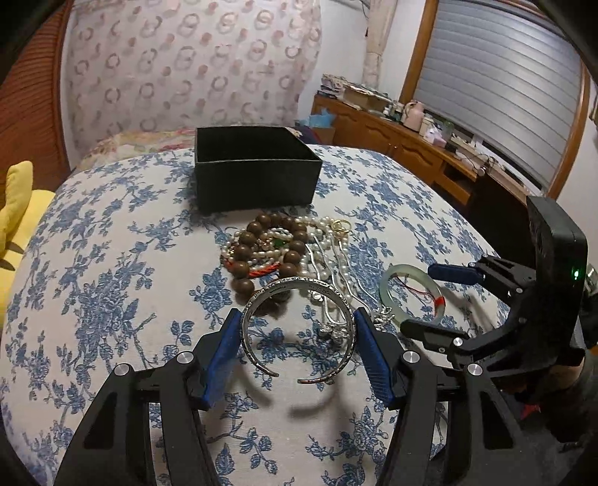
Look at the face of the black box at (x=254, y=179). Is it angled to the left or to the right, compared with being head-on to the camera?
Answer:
to the right
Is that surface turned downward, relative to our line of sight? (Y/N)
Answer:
Y
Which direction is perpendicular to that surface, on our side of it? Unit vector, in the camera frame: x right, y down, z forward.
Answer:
[0.37, 0.70, -0.61]
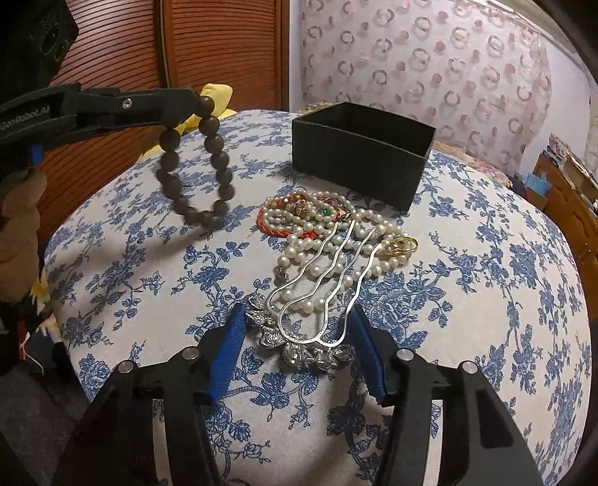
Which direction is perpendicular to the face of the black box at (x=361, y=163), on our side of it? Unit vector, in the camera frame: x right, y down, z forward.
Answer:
[-0.56, 0.62, -0.54]
